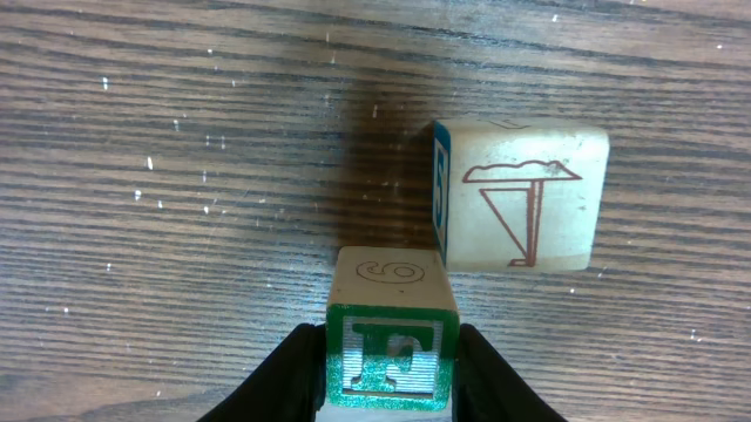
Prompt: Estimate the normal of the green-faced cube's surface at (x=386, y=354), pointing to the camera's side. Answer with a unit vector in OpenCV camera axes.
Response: (-0.04, 0.23, -0.97)

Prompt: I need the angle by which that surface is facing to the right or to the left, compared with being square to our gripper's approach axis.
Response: left by 2 deg

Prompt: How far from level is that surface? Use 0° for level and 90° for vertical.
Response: 6 deg

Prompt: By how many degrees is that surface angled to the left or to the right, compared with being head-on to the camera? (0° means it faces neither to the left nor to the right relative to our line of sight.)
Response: left by 1 deg

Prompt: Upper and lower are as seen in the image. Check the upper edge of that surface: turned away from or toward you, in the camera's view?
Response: toward

